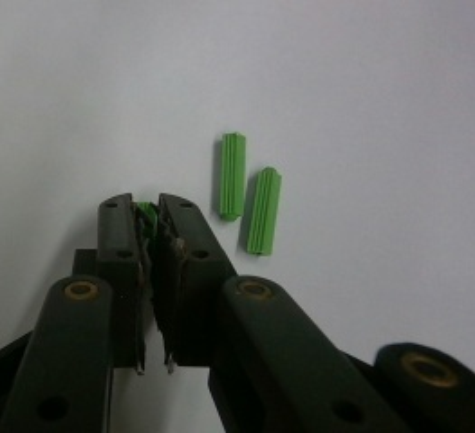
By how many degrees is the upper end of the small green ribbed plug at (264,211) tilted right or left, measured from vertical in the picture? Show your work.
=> Ends: upper (271,168); lower (258,254)
Result: Right by 8 degrees
